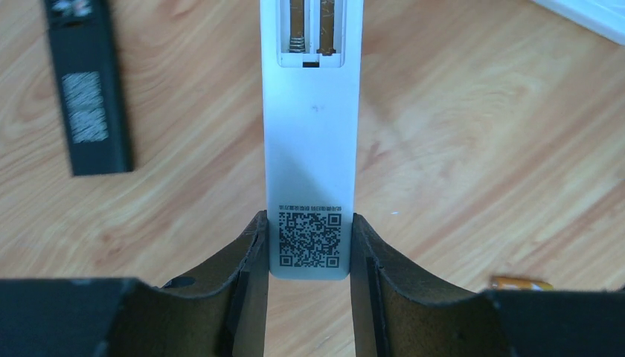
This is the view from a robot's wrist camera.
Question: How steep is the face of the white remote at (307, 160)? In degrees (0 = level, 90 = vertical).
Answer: 9 degrees.

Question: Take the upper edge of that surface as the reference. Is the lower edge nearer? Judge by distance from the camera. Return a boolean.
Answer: False

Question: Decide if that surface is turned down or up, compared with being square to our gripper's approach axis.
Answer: Up.

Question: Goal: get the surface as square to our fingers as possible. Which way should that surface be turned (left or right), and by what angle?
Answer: 0 degrees.

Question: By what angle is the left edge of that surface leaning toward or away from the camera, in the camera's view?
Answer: 1 degree away.

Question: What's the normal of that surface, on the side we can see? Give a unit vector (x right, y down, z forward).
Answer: x=-0.01, y=0.27, z=-0.96

